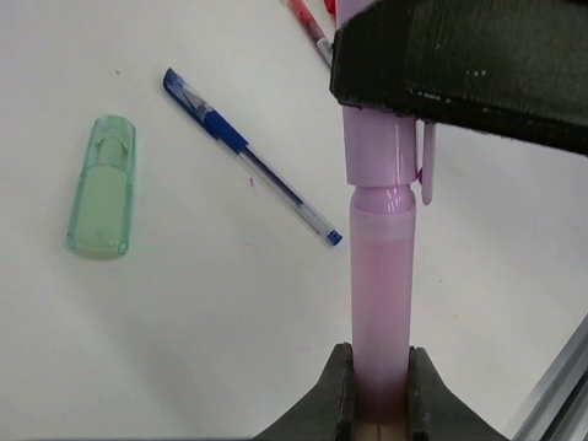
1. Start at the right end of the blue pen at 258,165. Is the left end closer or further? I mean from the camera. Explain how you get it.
Ends: left 163,74; right 338,242
Axis, right to left (right, down, forward): (-0.72, -0.69, 0.10)
Result: Further
